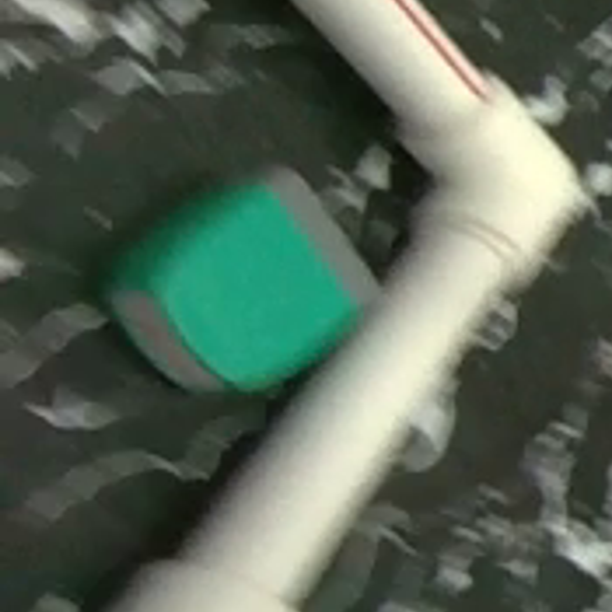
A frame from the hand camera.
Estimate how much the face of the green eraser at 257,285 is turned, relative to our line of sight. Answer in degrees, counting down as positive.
-6
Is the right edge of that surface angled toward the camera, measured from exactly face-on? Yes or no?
no
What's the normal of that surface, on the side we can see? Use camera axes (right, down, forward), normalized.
[0.62, -0.07, -0.78]
